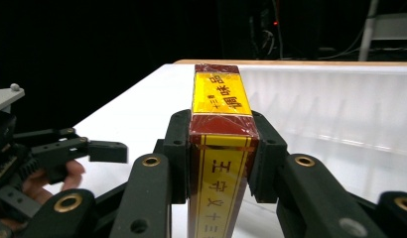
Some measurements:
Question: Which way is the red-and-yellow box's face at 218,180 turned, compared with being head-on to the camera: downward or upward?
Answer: Downward.

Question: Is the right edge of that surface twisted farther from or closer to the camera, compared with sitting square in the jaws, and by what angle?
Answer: Closer to the camera by 1 deg.

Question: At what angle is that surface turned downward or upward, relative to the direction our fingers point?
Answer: Downward by 14 deg.

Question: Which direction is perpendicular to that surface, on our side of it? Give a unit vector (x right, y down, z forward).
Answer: (0.01, 0.53, -0.85)

